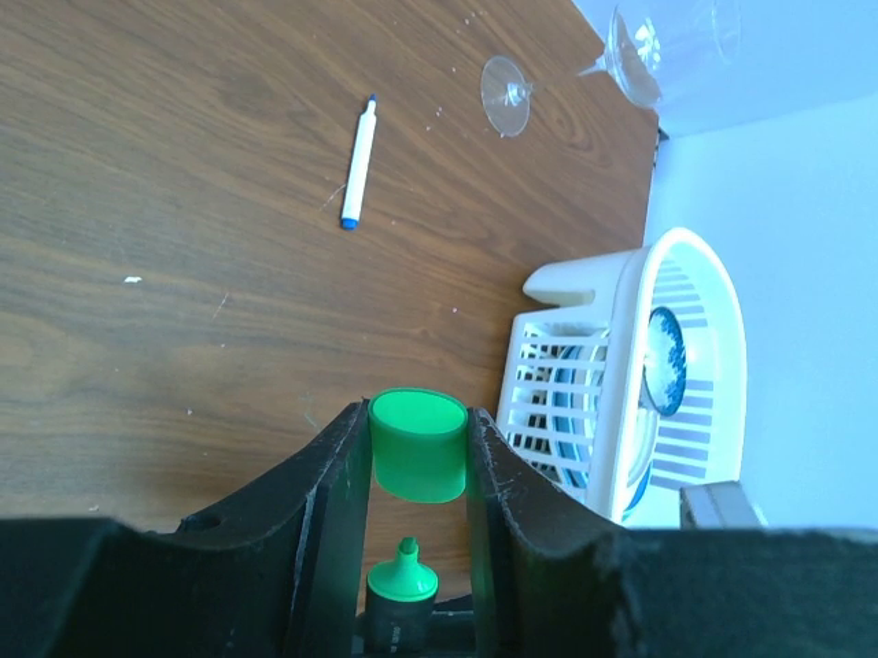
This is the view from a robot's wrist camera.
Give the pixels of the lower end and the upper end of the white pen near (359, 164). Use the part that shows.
(347, 230) and (373, 94)
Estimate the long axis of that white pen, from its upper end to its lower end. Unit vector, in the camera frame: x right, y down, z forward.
(-0.16, 0.98, -0.13)
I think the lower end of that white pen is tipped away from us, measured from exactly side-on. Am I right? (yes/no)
no
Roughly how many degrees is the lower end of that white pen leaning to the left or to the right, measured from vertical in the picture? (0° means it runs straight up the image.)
11 degrees left
